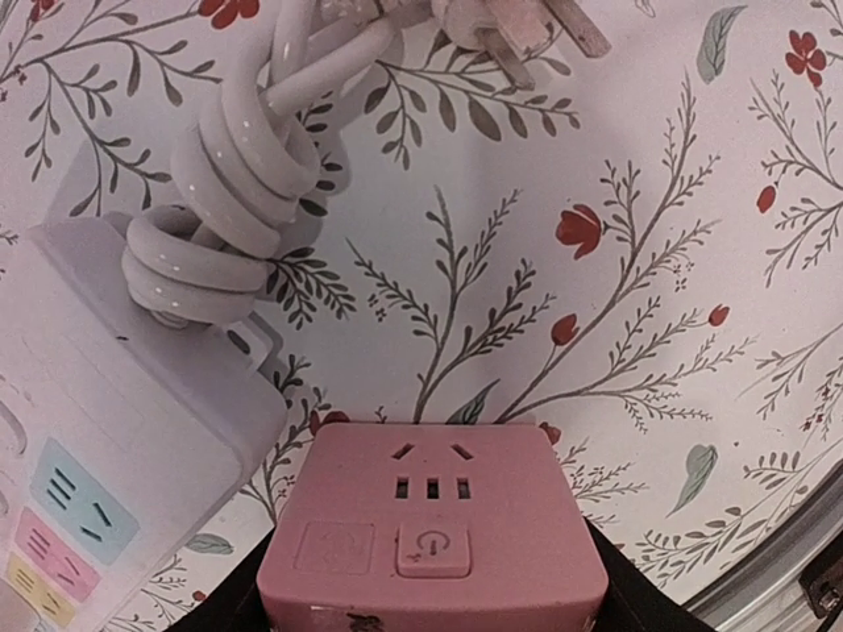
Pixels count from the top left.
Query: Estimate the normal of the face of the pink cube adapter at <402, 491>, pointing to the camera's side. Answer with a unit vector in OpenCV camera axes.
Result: [0.03, -0.96, -0.29]
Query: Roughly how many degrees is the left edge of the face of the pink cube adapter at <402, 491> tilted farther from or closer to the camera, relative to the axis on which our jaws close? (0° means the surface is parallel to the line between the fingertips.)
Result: 3 degrees closer
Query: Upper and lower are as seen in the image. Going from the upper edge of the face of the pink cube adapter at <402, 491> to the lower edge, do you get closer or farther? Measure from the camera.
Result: closer
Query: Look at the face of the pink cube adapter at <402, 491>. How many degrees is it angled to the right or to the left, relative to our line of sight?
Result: 1 degree right
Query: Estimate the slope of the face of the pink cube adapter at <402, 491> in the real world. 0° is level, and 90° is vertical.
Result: 89 degrees
